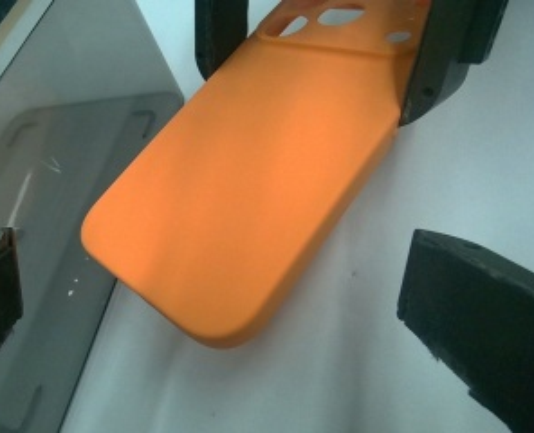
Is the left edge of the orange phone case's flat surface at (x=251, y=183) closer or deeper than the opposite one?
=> Deeper.
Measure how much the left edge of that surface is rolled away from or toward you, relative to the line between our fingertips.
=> 24 degrees away.
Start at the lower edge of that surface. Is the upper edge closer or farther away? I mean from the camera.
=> Farther away.
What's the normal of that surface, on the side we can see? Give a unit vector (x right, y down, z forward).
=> [-0.22, -0.52, -0.82]
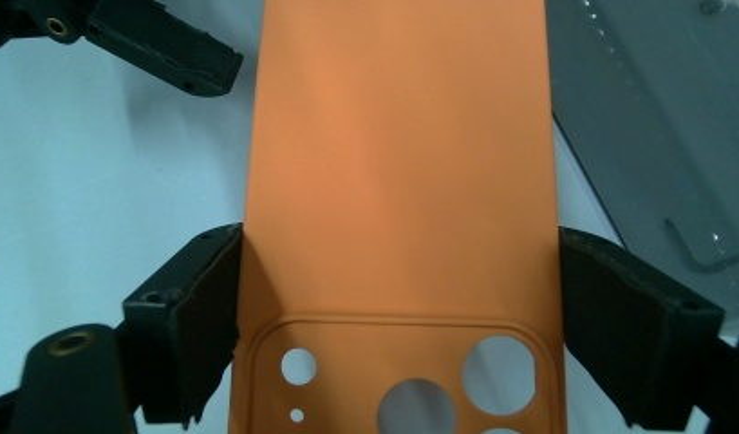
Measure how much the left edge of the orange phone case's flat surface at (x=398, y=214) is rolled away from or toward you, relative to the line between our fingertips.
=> 1 degree away.
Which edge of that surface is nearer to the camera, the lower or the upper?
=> Lower.
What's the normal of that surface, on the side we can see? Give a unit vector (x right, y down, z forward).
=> [0.01, -0.20, -0.98]
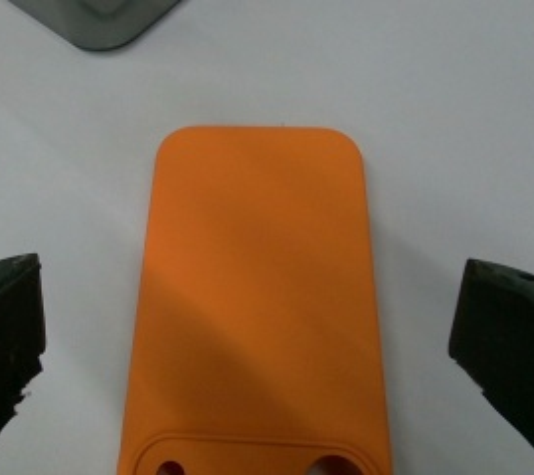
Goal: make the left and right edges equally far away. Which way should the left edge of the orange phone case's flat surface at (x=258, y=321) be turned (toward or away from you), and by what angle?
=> Turn it 2 degrees away from me.
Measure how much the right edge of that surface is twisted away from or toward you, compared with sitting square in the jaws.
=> 5 degrees toward.
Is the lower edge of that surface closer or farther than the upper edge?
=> Closer.
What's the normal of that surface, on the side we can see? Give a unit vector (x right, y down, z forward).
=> [0.06, -0.38, -0.92]
